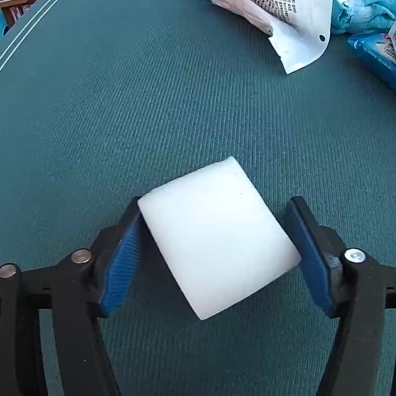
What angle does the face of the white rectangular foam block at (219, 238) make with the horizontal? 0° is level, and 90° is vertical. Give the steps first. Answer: Normal (right, down, forward): (-0.04, -0.32, -0.94)
Up: (-0.07, -0.38, -0.92)
Result: 4 deg
